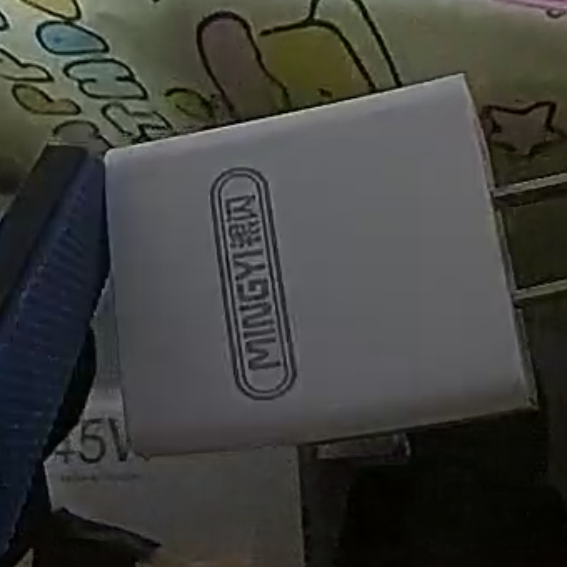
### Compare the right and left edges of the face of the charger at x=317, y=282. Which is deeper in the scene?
left

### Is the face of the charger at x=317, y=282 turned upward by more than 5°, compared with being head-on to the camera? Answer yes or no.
yes

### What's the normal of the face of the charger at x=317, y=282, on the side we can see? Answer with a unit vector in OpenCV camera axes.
x=-0.25, y=-0.22, z=-0.94

